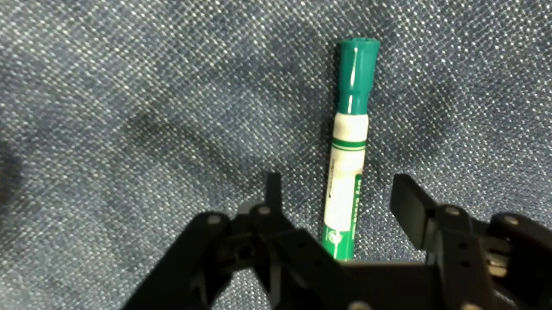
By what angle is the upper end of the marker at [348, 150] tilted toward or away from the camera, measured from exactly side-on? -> 22° toward.
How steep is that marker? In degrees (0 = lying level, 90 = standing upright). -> 2°.
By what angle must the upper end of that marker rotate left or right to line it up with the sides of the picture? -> Turn it 5° left.
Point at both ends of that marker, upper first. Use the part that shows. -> [358, 37] and [337, 259]
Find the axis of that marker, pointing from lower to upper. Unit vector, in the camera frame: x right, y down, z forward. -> x=0.01, y=-0.93, z=-0.36
